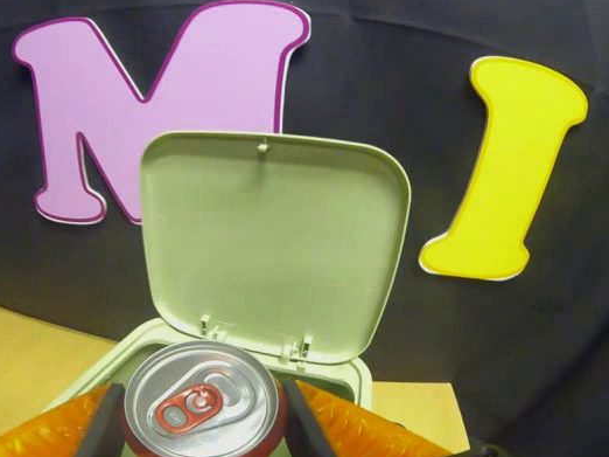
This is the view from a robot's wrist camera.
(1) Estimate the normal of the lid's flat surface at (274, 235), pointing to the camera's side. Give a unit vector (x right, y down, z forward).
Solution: [-0.14, 0.36, -0.92]
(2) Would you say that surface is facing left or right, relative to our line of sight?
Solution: left
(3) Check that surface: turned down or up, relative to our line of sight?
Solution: down
